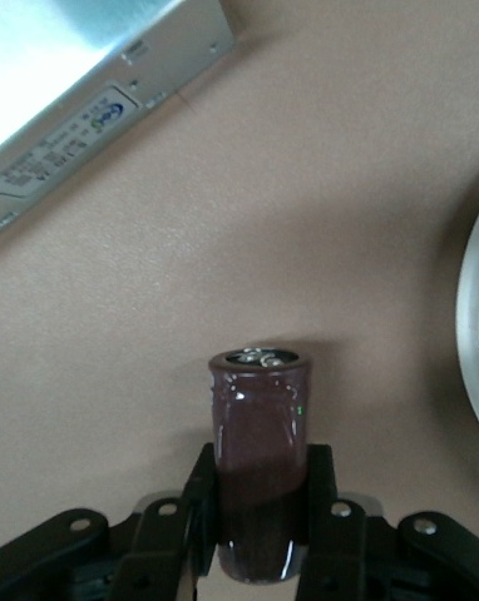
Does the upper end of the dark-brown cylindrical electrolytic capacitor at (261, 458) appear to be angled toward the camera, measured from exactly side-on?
yep
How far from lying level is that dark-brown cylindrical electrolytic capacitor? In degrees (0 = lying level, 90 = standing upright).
1 degree
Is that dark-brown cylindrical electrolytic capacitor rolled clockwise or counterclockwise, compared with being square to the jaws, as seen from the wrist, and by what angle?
1 degree counterclockwise
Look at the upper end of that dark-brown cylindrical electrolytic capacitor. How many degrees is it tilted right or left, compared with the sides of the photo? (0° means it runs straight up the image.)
2 degrees left
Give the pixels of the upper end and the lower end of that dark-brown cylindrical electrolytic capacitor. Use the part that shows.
(256, 348) and (266, 583)
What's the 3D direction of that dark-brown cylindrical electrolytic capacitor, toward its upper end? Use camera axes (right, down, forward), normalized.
(-0.04, -1.00, -0.08)
